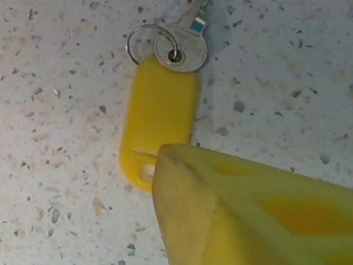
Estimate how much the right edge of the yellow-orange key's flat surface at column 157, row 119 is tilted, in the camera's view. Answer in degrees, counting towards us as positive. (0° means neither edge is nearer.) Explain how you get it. Normal (right, down, forward): x=-0.07, y=0.02, z=-1.00
Result: 6
